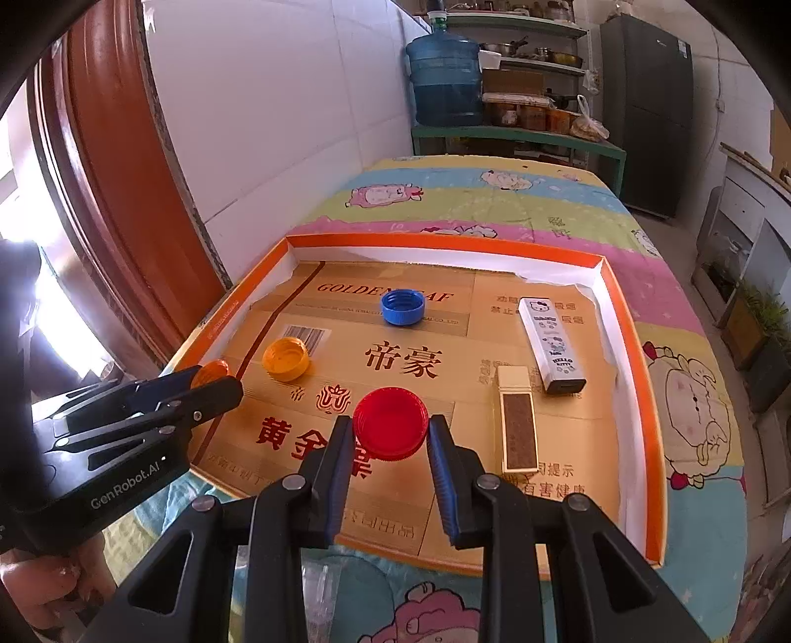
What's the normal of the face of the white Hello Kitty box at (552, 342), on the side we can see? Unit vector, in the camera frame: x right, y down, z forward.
(-0.08, -0.76, -0.65)
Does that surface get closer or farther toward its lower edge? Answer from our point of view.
Closer
